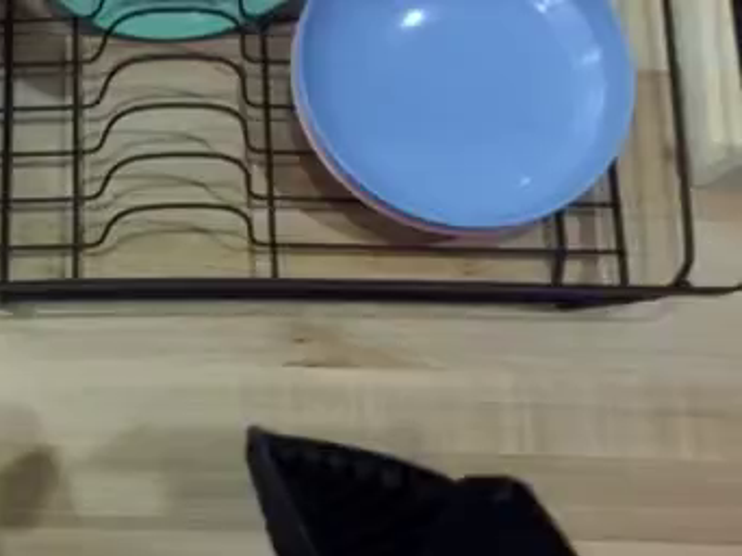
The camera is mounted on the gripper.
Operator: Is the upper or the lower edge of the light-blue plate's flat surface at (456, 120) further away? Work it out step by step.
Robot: Normal (right, down, forward): x=0.34, y=-0.39, z=-0.86
Result: the upper edge
